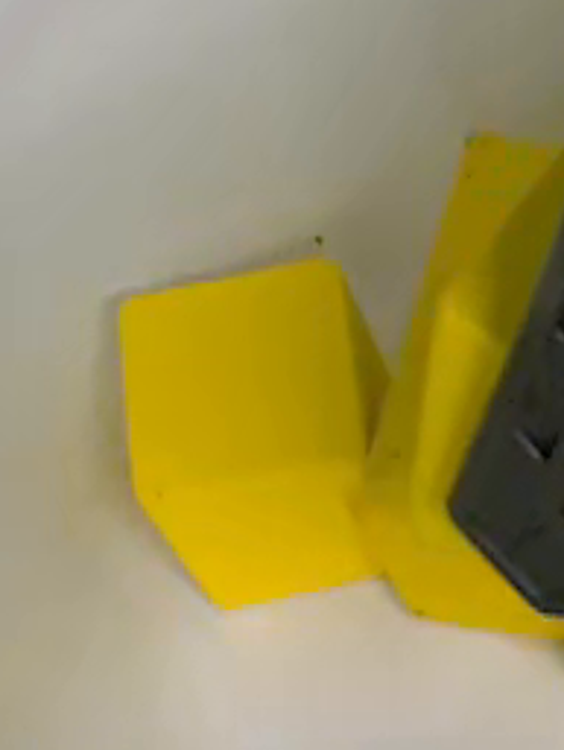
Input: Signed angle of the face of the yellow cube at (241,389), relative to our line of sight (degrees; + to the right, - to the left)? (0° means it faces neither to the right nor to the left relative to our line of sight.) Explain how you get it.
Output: Normal (right, down, forward): (-0.28, -0.47, -0.83)
Result: -20
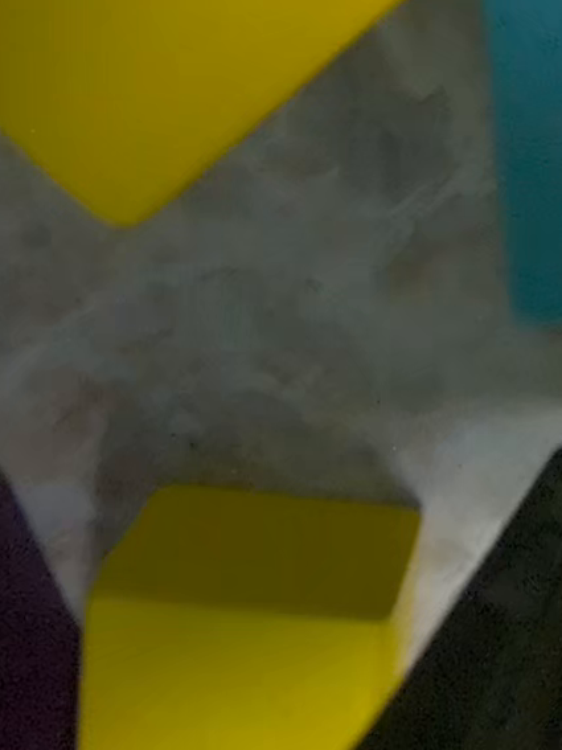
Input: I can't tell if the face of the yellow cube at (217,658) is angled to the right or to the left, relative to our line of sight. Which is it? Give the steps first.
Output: Normal (right, down, forward): (-0.33, 0.54, -0.77)
Result: left
